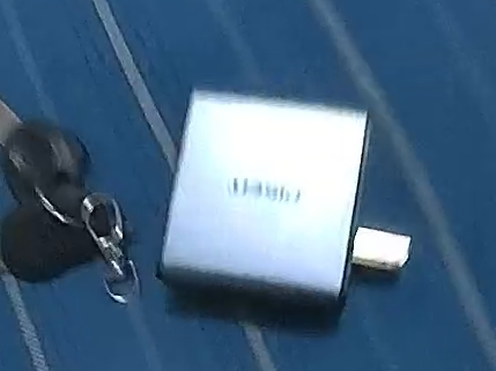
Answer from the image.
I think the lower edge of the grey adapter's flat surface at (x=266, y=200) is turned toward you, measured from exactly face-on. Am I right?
yes
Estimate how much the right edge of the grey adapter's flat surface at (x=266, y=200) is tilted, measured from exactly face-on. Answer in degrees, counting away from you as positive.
-3
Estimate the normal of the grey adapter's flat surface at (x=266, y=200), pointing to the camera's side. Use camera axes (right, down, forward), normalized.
(-0.08, -0.22, -0.97)
